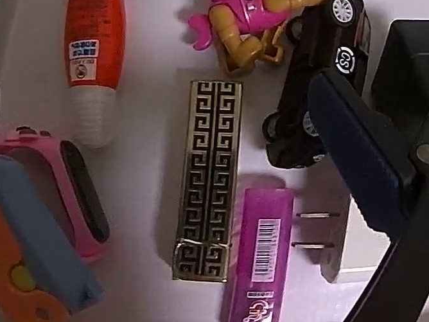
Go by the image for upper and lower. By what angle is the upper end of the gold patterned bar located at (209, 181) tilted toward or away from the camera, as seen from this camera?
0 degrees

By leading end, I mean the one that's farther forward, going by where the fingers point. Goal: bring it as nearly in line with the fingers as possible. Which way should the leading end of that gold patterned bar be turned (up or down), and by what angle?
Turn it 44 degrees down

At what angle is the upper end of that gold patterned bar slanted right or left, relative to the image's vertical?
6 degrees right

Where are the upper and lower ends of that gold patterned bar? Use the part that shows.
(218, 80) and (197, 281)

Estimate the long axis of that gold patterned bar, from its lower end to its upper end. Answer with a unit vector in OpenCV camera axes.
[0.07, -1.00, 0.05]

